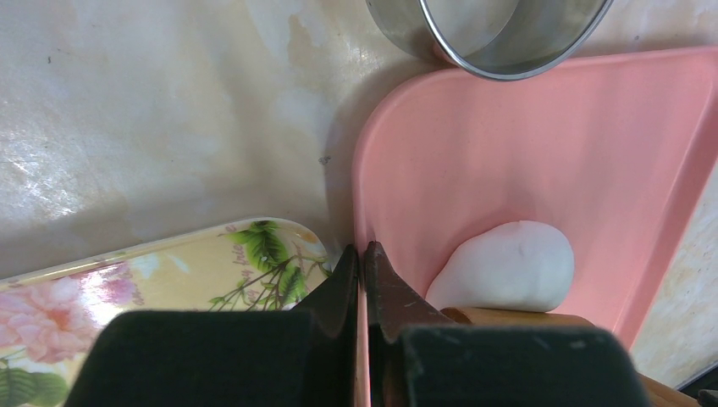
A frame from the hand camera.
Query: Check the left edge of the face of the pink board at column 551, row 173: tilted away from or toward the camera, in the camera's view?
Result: toward
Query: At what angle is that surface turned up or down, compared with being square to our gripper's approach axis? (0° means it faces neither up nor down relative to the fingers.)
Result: 23° up
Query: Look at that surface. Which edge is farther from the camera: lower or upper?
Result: lower
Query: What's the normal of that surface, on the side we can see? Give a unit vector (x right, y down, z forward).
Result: (0.36, 0.42, -0.83)
